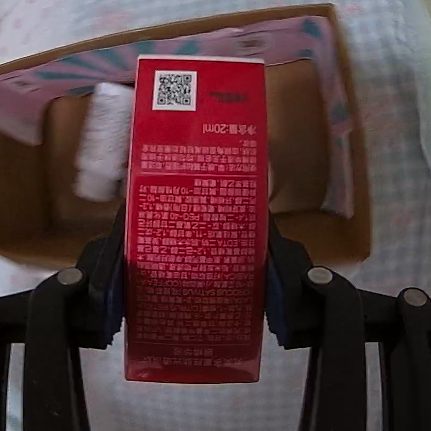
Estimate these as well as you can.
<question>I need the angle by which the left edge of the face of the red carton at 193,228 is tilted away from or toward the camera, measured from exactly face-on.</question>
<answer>Toward the camera by 1°.</answer>
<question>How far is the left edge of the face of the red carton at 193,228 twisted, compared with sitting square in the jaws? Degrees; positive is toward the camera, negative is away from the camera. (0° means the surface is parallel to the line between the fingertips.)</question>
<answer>1</answer>
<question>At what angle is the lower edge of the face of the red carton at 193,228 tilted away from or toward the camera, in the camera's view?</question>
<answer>Away from the camera by 5°.</answer>
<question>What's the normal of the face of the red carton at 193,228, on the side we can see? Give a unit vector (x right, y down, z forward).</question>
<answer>[0.09, 0.04, -1.00]</answer>
